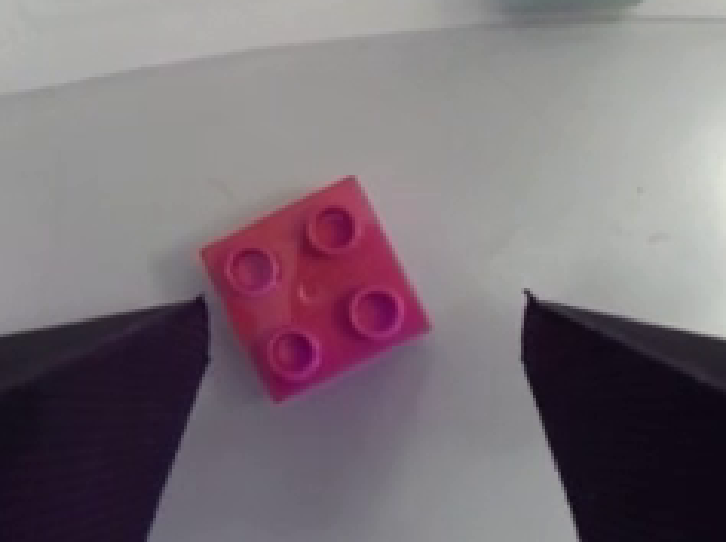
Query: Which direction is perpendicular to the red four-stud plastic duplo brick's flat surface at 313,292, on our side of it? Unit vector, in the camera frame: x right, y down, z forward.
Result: [-0.05, -0.04, -1.00]
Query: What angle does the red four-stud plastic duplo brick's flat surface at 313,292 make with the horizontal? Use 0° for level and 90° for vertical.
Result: 3°
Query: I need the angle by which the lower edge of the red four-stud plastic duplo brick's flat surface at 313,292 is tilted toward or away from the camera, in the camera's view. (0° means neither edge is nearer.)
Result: toward by 1°
